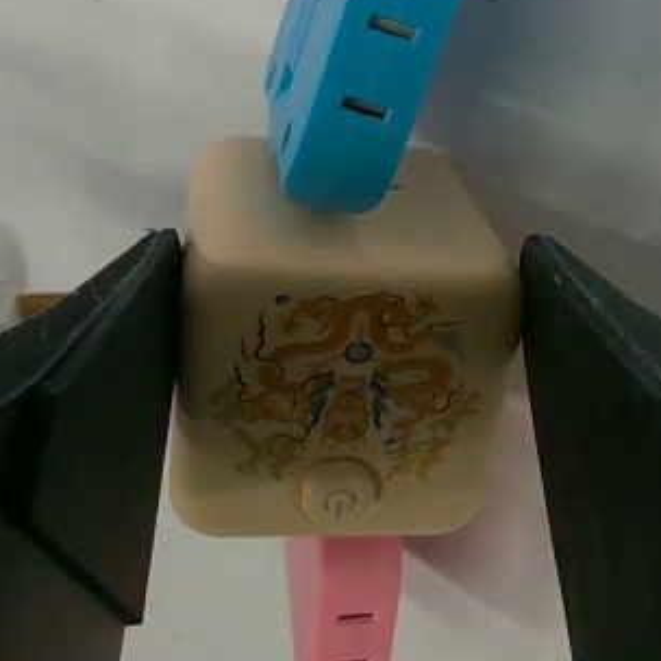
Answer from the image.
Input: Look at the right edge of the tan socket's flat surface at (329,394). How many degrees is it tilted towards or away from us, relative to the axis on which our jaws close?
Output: 6° away.
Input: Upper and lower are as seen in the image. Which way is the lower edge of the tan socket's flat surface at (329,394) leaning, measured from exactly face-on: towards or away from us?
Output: Away.
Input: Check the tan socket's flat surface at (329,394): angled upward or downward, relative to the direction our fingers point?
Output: Up.
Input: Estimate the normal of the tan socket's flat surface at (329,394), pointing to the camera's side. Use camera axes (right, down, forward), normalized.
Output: [0.06, 0.50, -0.87]
